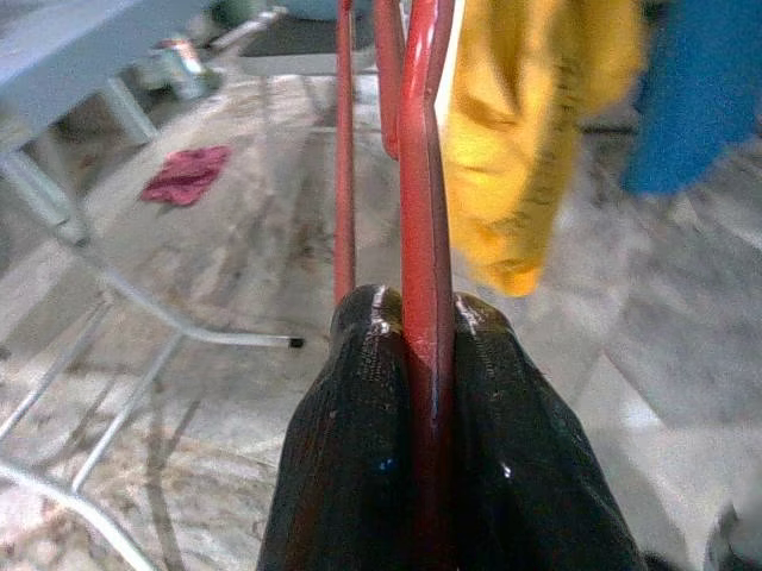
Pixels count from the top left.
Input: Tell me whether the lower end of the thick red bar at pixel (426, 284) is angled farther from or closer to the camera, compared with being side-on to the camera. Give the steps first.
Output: Ends: lower (439, 570); upper (411, 0)
Axis, upper to lower (right, down, forward): x=0.00, y=0.88, z=-0.48
Result: closer
